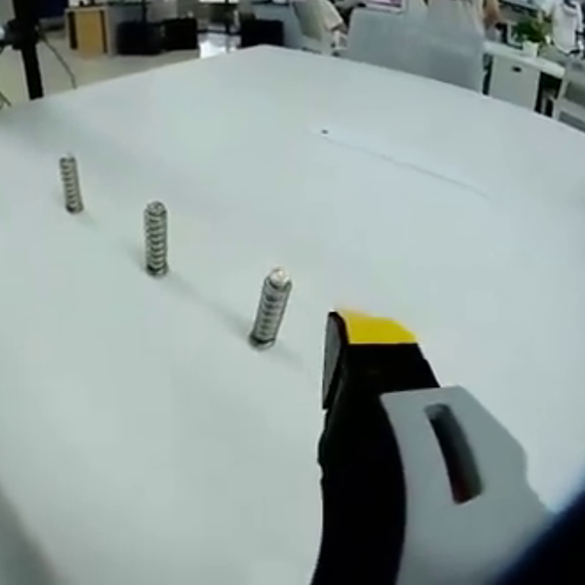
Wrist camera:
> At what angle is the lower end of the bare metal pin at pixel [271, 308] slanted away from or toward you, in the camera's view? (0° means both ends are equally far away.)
47° away from me.
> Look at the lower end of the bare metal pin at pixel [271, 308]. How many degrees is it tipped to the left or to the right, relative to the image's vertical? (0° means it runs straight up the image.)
15° to the left.
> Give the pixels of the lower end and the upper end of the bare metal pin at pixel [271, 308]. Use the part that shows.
[259, 348] and [281, 268]
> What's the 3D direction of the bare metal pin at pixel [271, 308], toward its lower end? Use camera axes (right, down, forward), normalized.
[-0.18, 0.70, 0.69]
